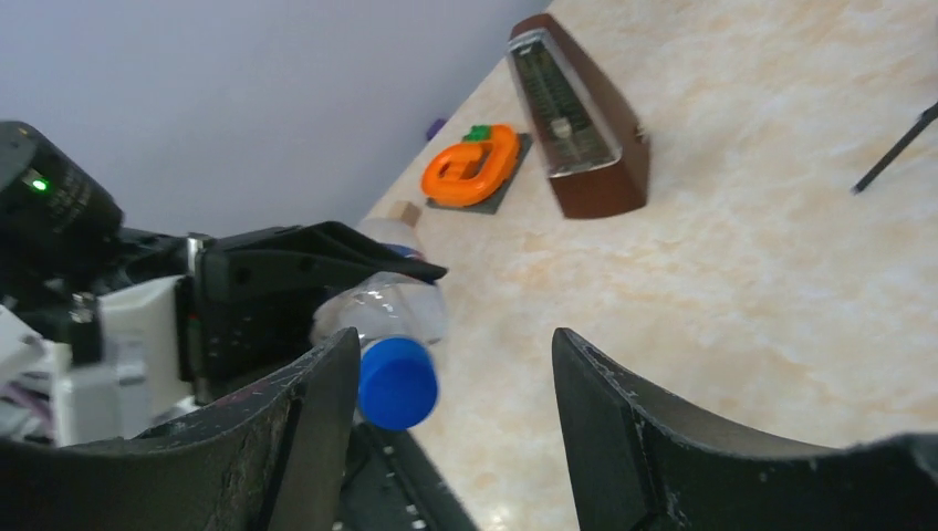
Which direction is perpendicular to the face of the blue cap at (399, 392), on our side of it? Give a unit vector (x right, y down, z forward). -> x=0.25, y=0.15, z=-0.96
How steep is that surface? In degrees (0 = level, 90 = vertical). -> 64°.
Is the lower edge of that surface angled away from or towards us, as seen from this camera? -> Away.
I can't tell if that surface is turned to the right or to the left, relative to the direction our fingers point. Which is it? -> Right.
